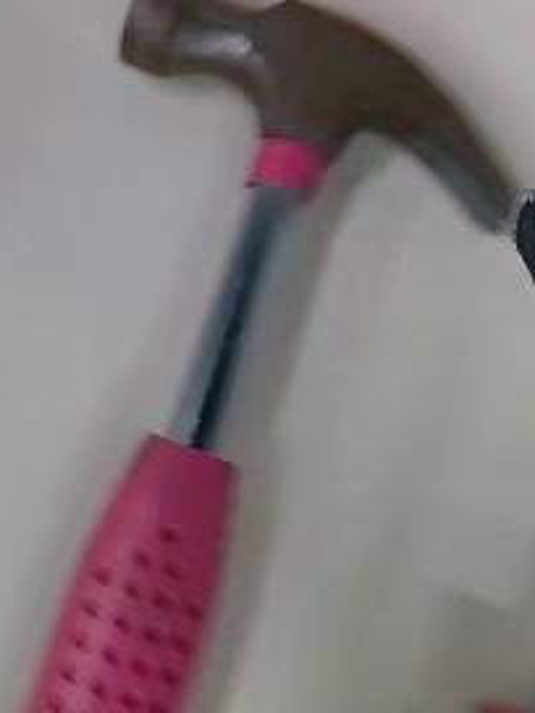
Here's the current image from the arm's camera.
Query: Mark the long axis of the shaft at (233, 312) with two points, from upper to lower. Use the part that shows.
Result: (278, 182) and (187, 445)
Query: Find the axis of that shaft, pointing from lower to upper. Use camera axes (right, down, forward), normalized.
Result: (0.33, -0.94, 0.02)
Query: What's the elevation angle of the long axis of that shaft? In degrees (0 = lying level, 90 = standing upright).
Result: 8°.
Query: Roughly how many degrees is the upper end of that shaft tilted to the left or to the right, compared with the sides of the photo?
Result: Right by 19°.
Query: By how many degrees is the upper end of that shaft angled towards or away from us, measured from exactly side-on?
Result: Away by 3°.
